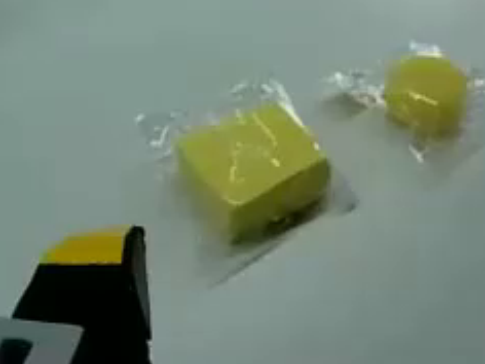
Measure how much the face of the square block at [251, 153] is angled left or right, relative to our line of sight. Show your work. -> Normal (right, down, forward): (0.00, -0.62, -0.78)
Result: right by 1°
